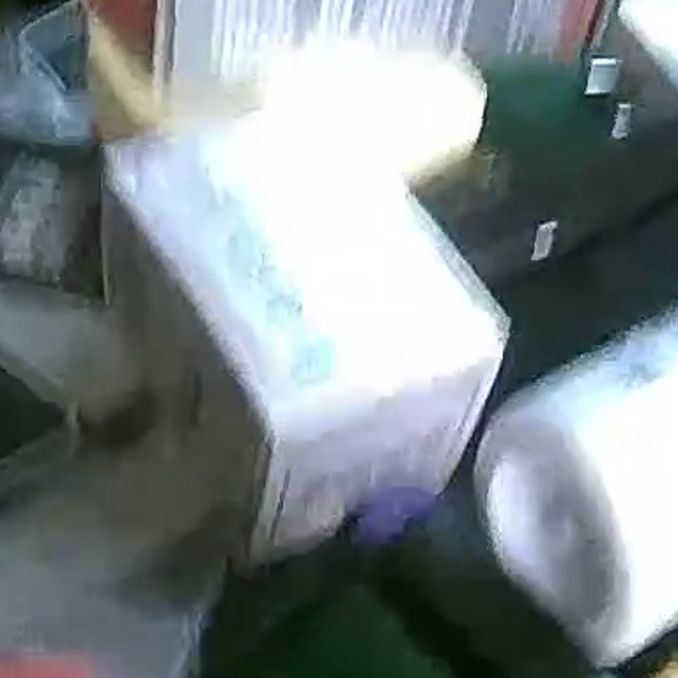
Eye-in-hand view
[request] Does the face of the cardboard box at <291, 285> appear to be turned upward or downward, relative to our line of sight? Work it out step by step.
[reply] Normal (right, down, forward): (0.17, -0.65, -0.74)
Result: Upward
